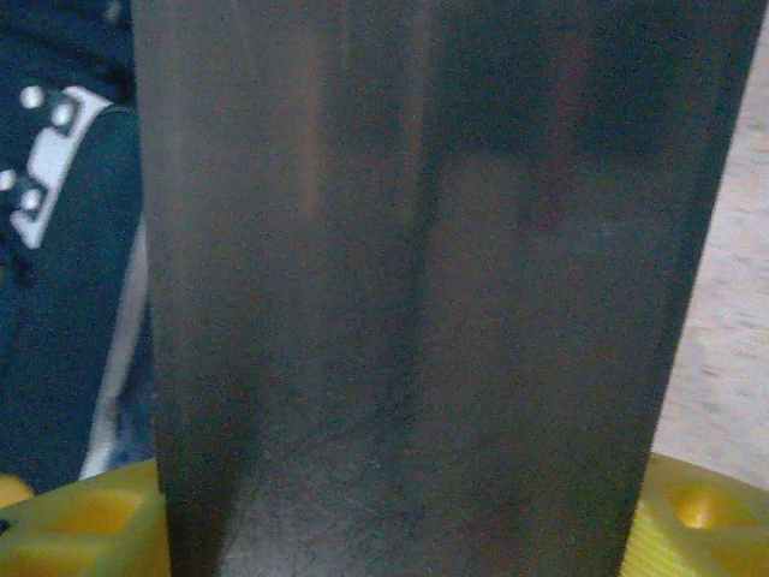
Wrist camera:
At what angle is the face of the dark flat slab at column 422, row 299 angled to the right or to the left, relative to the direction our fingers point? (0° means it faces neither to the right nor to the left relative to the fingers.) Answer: 1° to the left
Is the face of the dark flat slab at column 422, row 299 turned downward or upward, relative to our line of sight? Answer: Downward
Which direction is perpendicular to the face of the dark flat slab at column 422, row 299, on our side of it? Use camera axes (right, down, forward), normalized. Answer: (-0.02, 0.25, -0.97)
